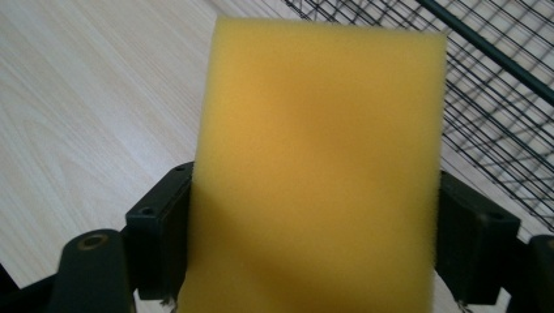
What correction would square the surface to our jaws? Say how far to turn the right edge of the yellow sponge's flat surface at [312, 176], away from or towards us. turn it away from us by 4 degrees
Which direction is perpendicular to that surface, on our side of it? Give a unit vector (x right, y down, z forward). x=-0.07, y=-0.04, z=-1.00
